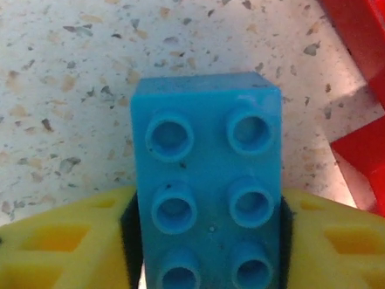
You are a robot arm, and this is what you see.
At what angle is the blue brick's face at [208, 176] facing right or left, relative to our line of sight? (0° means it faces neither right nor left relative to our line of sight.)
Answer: Right by 6°.
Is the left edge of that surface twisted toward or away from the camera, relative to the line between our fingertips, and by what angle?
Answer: Toward by 5°.
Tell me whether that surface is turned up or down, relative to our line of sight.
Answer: Down.
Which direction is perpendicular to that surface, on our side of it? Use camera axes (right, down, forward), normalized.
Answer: x=0.04, y=0.41, z=-0.91
